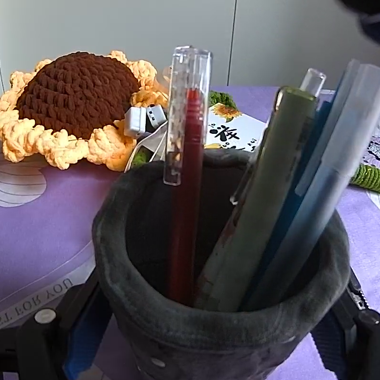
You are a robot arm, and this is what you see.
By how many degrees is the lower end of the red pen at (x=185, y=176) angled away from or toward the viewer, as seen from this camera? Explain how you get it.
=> Ends: lower (x=182, y=305); upper (x=193, y=47)
Axis, upper to lower (right, down, forward): (-0.04, 1.00, 0.07)
Result: 1 degree away.
